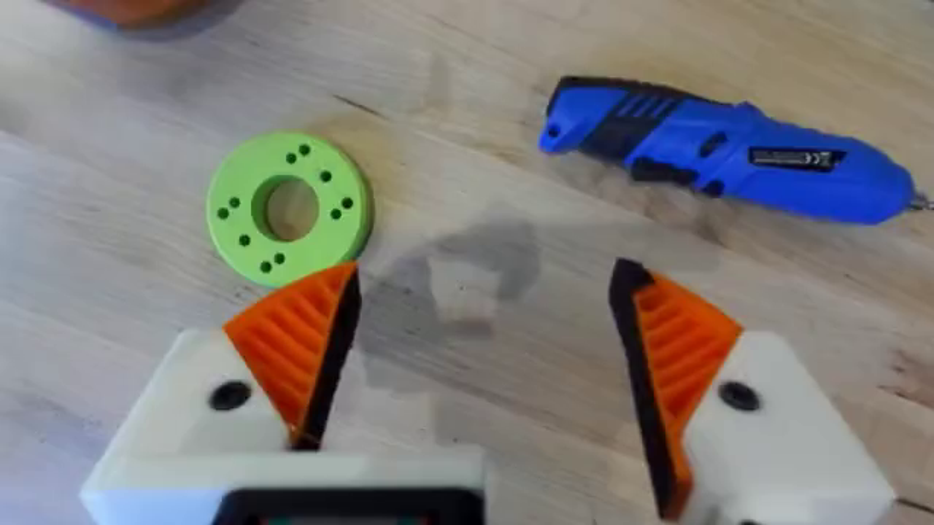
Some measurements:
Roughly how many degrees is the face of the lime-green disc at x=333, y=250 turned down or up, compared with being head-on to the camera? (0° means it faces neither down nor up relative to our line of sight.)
2° up
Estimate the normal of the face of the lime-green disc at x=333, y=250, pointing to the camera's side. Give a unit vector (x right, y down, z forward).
x=0.00, y=0.00, z=-1.00
